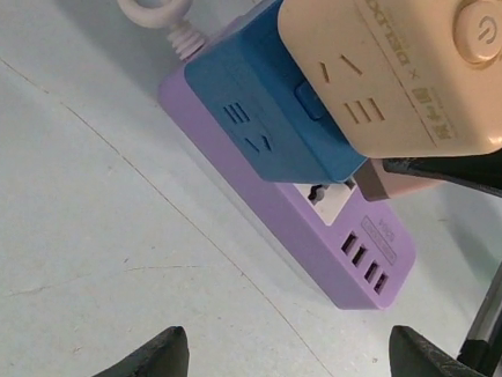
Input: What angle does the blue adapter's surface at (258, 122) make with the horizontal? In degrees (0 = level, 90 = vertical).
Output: 80 deg.
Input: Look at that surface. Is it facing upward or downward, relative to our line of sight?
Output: Downward.
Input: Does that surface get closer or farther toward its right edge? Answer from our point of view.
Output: Closer.
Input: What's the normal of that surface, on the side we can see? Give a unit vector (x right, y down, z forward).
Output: [-0.69, 0.62, -0.38]
